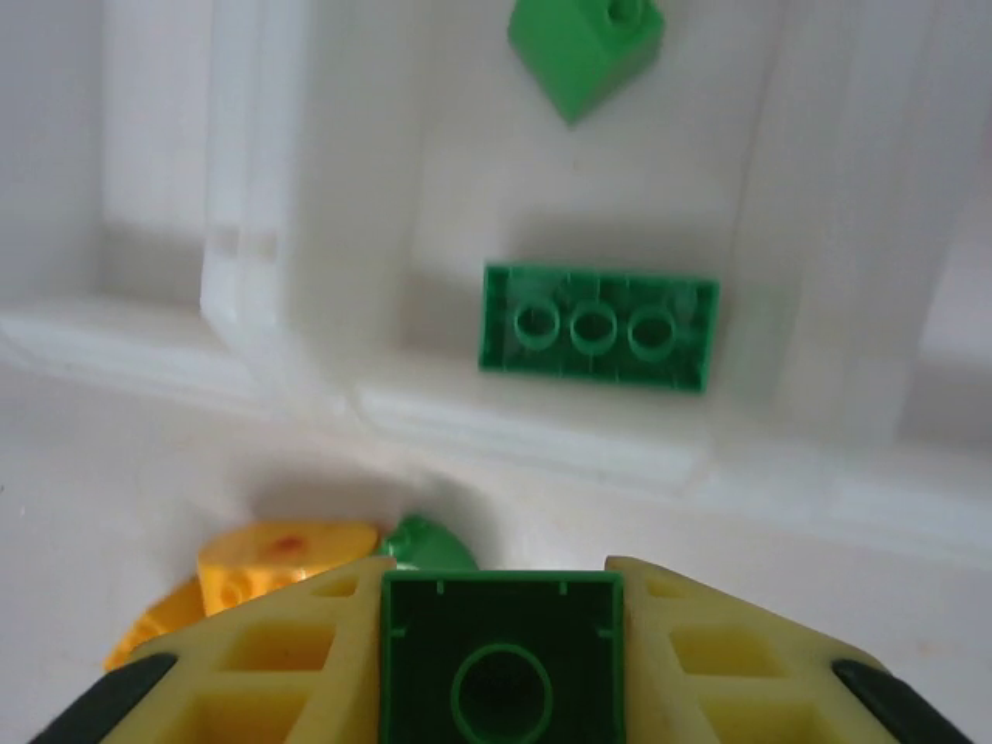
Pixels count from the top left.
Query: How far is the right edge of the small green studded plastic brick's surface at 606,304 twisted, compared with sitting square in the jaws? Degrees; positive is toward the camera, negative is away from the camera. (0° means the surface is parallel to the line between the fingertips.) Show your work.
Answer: Normal (right, down, forward): (-0.17, 0.16, -0.97)
Line between the fingertips: (1.00, 0.01, 0.00)
Result: 10
